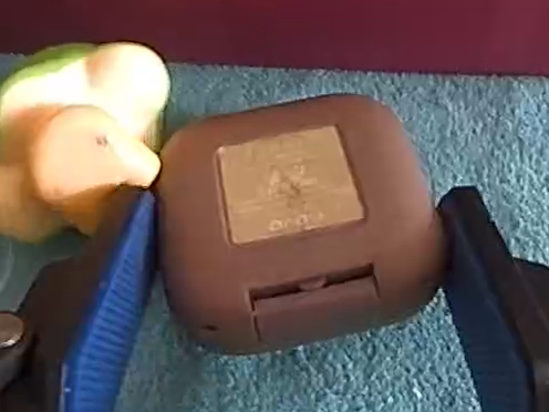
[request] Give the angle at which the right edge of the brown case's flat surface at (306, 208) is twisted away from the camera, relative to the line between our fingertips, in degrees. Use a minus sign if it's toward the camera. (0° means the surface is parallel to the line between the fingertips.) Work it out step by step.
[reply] Normal (right, down, forward): (-0.14, -0.54, -0.83)
Line between the fingertips: (1.00, 0.01, -0.03)
Result: -7
